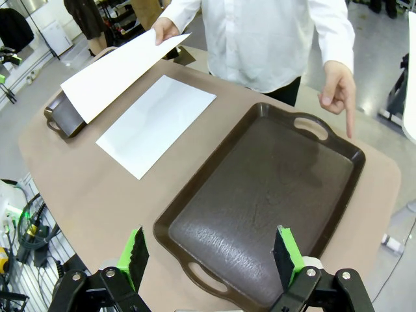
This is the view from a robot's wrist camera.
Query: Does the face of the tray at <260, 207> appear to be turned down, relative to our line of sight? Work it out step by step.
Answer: Normal (right, down, forward): (-0.19, -0.52, -0.83)
Result: no
